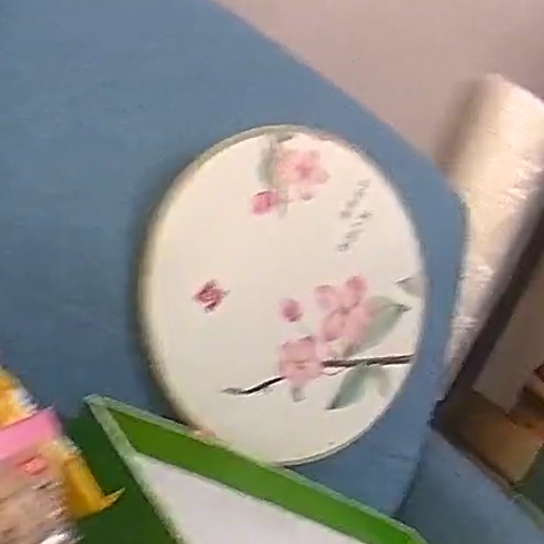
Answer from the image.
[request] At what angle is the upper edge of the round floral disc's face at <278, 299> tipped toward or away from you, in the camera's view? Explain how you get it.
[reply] Normal (right, down, forward): [0.53, 0.14, -0.84]
Result: 12° toward
